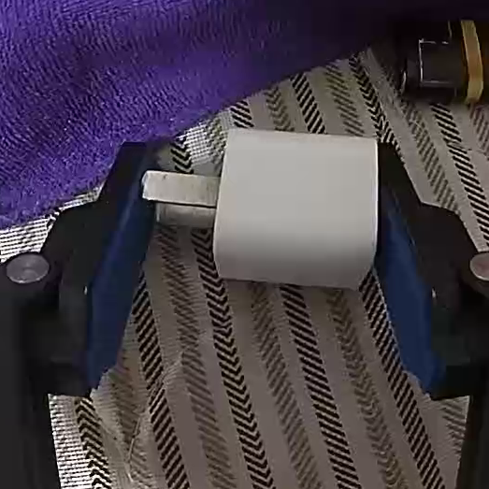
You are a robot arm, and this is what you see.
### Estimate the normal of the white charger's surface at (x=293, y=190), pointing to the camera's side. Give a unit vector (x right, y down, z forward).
[-0.02, -0.17, -0.99]

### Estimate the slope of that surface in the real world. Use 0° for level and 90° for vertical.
4°

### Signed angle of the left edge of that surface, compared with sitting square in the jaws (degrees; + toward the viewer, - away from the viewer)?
-1

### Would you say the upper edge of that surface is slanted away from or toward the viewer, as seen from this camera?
away

